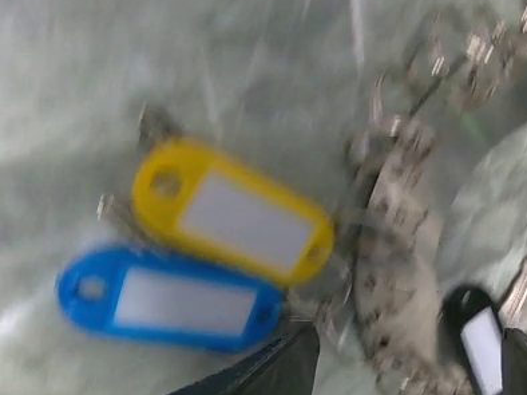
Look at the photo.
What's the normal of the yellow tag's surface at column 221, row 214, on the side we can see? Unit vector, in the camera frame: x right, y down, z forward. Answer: x=0.30, y=0.27, z=-0.92
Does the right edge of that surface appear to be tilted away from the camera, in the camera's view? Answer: Yes.
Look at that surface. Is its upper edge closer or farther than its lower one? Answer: Closer.
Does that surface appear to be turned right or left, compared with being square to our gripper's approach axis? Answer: Right.
